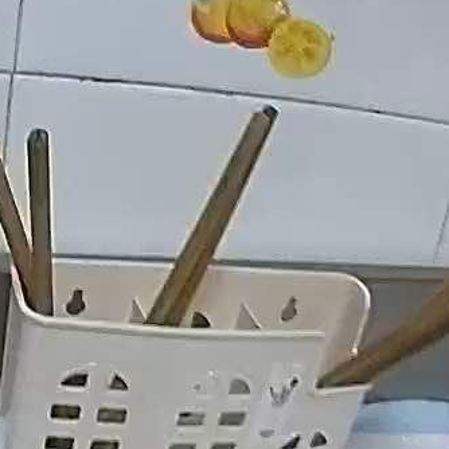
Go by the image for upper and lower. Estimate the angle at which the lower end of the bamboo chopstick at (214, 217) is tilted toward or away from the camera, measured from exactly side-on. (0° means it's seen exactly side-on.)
Away by 15 deg
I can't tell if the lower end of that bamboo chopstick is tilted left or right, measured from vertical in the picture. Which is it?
Left
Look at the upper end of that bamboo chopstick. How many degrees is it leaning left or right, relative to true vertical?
Right by 14 deg
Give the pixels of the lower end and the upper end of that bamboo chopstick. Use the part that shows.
(158, 328) and (268, 105)
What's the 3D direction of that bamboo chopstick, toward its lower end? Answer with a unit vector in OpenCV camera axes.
x=-0.44, y=0.86, z=0.25
